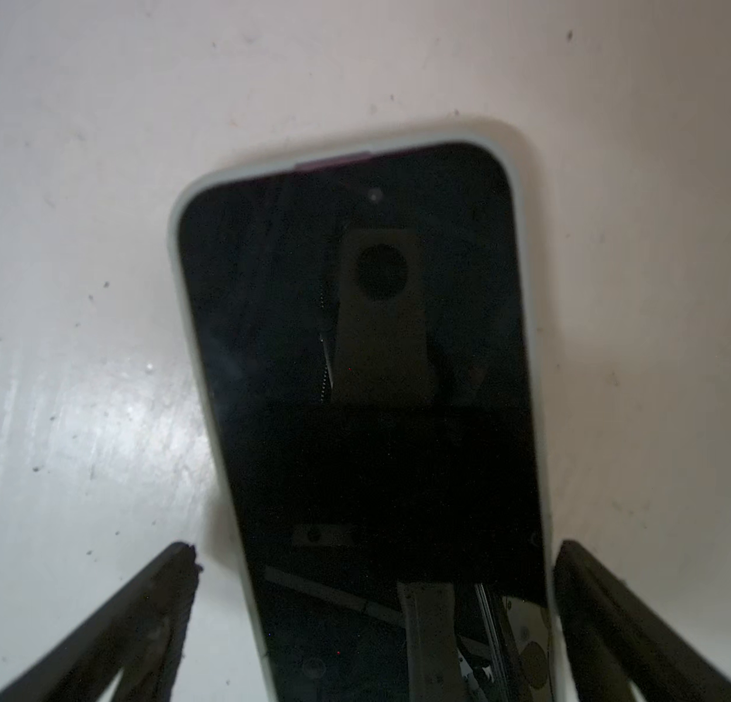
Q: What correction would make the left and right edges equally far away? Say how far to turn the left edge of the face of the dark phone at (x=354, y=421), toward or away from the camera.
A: Turn it 3 degrees toward the camera
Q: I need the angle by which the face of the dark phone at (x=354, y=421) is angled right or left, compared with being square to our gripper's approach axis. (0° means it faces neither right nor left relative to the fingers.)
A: 1 degree left
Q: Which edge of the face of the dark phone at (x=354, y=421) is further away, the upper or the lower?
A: The lower edge
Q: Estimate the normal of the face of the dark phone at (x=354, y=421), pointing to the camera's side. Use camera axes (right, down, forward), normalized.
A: [-0.02, 0.18, -0.98]
